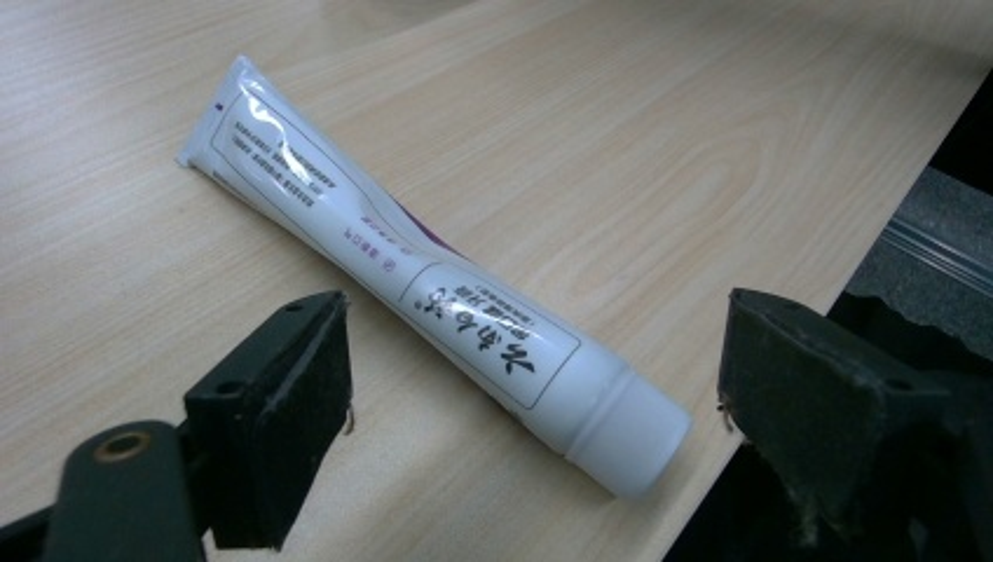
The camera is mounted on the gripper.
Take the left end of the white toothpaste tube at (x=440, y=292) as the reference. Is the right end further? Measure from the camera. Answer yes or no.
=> No.
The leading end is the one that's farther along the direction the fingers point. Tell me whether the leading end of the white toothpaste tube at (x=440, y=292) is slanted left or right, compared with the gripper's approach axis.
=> Left.
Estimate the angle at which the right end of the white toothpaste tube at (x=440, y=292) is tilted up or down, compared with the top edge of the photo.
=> Down by 39°.
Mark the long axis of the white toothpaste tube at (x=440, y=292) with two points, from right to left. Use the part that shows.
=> (x=662, y=471) and (x=202, y=99)
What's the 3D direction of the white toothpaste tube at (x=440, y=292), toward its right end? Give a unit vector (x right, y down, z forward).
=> [0.75, 0.56, -0.35]
